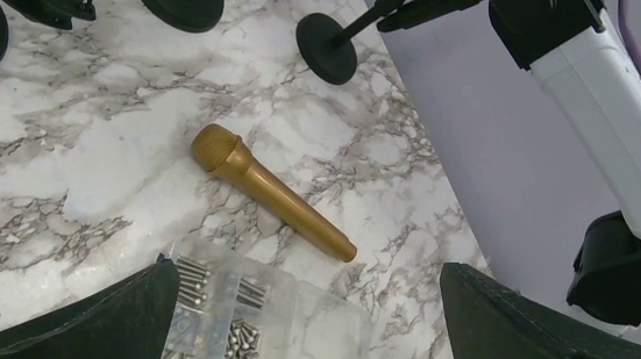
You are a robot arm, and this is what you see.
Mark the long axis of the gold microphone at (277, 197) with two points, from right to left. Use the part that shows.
(353, 258) and (198, 134)
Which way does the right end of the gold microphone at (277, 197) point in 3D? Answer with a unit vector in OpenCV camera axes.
x=0.65, y=0.59, z=0.48
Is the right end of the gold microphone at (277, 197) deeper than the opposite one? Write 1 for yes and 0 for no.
1
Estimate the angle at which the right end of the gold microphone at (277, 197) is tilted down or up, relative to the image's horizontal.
down by 39 degrees
